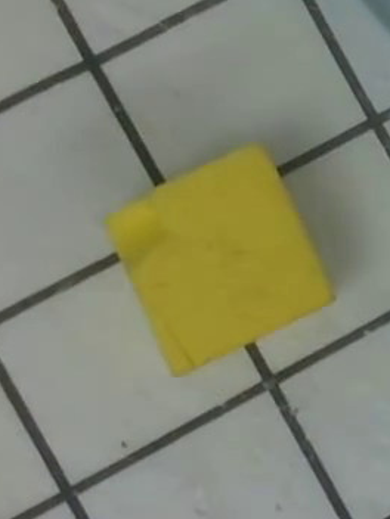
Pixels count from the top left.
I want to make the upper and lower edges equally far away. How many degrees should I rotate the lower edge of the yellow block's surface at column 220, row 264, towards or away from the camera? Turn it away from the camera by 5°.
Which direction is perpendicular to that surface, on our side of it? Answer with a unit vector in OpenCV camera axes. x=-0.04, y=-0.08, z=-1.00
